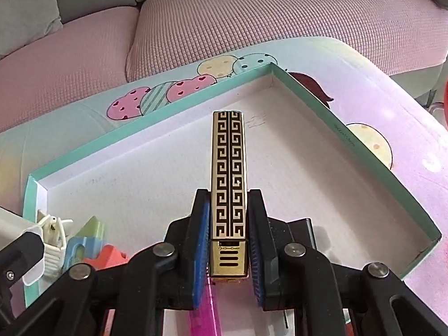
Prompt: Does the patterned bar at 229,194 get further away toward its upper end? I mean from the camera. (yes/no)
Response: Yes.

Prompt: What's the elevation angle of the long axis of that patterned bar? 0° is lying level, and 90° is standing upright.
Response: 9°.

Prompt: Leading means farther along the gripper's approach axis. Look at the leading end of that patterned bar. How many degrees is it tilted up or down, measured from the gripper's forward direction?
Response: 39° up.

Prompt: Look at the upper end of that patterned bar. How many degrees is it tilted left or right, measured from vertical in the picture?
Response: 1° right.

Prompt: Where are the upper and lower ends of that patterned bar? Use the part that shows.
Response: 230,110 and 227,278

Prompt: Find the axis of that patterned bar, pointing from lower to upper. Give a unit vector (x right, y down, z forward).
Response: x=0.03, y=-0.89, z=0.46

